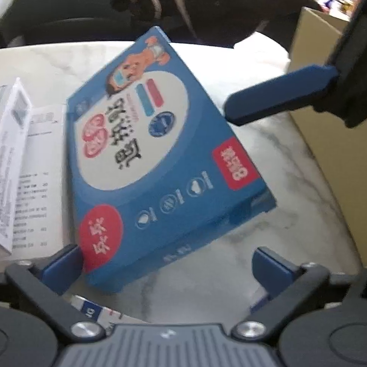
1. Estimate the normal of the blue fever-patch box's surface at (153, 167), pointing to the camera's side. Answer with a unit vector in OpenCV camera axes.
[-0.47, -0.35, -0.81]
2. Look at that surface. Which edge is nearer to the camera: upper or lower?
Lower.
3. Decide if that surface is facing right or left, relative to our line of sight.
Left.
